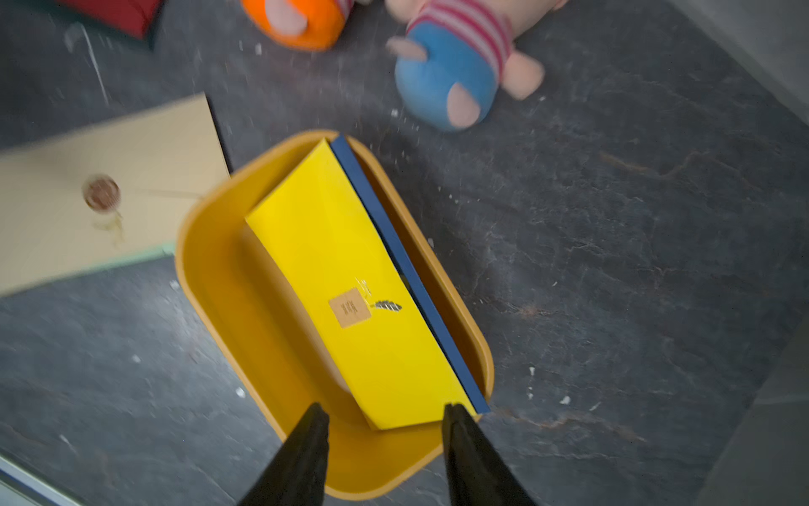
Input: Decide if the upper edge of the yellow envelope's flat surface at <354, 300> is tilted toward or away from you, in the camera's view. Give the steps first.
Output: Normal (right, down, forward): [-0.38, 0.32, -0.87]
Result: toward me
